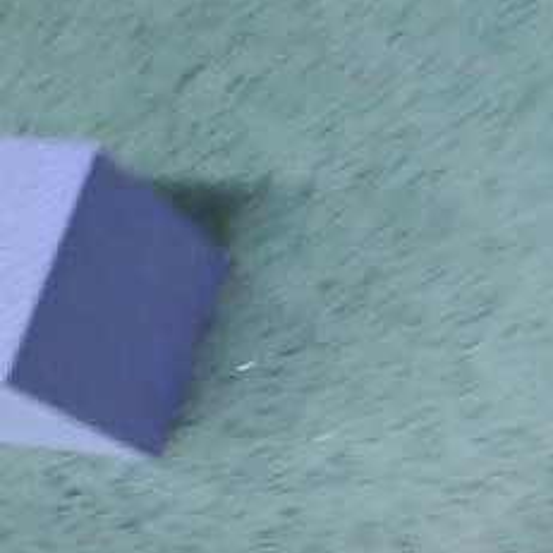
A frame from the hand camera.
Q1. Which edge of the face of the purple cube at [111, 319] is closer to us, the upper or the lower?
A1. the upper edge

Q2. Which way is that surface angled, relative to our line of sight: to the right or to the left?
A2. to the right

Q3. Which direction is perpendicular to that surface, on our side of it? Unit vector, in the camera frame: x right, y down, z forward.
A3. [0.88, 0.10, -0.47]

